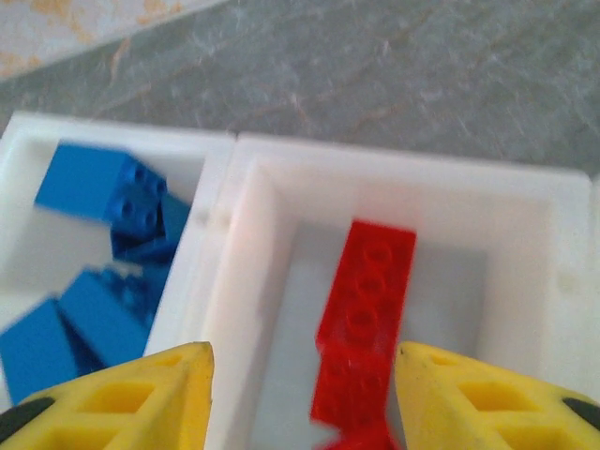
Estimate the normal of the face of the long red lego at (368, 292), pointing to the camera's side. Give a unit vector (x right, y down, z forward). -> x=-0.16, y=-0.36, z=-0.92
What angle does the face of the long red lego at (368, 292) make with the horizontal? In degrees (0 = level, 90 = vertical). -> 5°
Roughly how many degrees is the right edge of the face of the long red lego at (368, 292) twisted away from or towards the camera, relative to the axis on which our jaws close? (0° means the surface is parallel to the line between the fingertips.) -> Towards by 9°
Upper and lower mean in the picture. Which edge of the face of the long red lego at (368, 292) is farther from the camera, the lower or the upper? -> Upper
